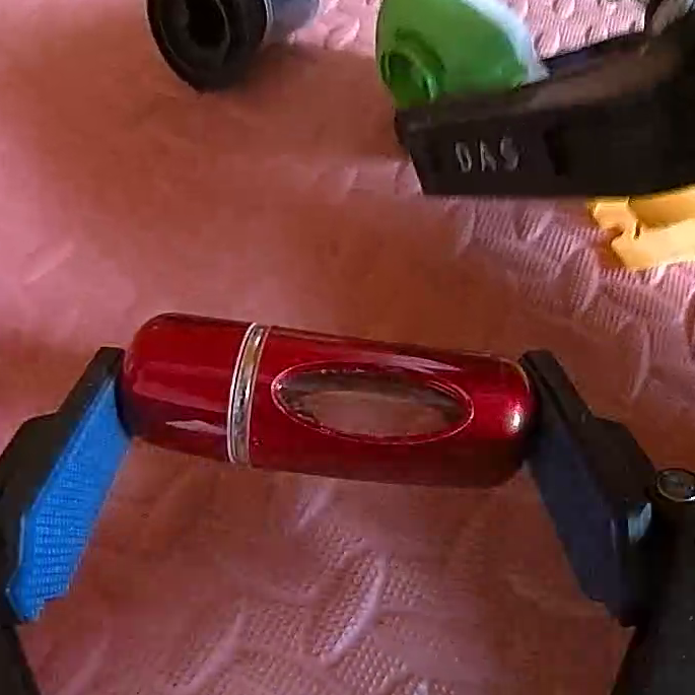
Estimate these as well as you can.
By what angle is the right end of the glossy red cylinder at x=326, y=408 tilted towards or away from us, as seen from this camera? 2 deg towards.
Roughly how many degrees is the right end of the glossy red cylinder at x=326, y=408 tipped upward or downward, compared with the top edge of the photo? 7 deg down.
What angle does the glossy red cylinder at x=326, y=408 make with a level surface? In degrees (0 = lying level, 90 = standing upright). 1 deg.
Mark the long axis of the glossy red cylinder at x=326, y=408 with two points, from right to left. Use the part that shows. x=533, y=424 and x=120, y=375
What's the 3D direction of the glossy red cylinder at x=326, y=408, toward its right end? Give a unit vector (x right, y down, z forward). [0.99, 0.11, -0.01]
